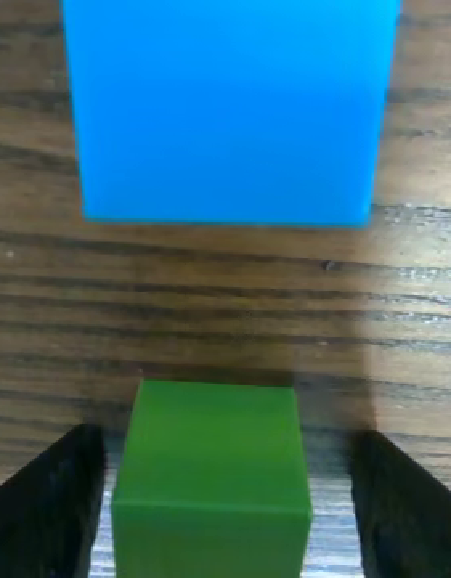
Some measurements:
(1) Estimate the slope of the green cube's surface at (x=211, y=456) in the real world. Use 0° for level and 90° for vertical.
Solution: 89°
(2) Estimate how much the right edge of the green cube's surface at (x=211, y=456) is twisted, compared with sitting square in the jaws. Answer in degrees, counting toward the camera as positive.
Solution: -6
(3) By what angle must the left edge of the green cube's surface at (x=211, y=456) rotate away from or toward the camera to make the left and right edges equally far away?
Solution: turn it 4° away from the camera
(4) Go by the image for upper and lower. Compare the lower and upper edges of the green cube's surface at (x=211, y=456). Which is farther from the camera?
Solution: upper
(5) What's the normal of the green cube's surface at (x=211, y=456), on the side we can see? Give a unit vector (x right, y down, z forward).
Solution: (0.07, -0.89, -0.44)
